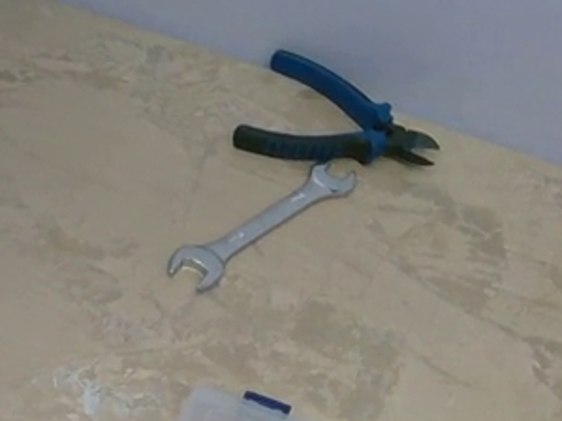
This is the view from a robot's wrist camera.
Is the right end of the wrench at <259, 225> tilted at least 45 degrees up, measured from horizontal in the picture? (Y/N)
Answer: N
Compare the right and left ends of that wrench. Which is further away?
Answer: right
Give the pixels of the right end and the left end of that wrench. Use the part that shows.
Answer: <349, 165> and <174, 282>
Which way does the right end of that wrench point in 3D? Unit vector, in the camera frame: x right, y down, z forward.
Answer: (0.64, -0.42, 0.64)
